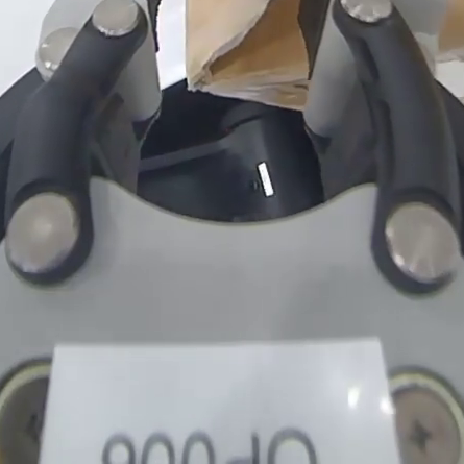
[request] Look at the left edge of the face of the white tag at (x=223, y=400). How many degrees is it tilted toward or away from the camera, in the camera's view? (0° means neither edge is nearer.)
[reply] away by 2°
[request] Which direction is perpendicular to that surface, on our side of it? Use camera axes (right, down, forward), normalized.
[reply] (-0.03, -0.22, -0.98)
